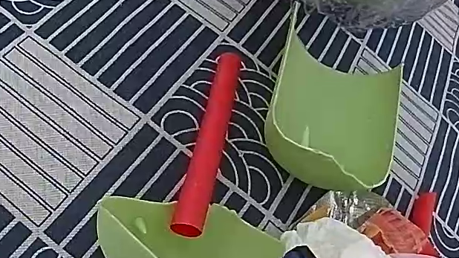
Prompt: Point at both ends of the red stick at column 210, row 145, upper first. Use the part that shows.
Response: column 231, row 52 and column 185, row 236

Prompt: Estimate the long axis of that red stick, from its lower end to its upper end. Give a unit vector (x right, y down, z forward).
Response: [0.16, -0.73, 0.66]

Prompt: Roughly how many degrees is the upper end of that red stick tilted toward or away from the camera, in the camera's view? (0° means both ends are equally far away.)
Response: Away by 41 degrees.

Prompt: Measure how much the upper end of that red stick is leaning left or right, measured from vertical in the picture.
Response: Right by 14 degrees.

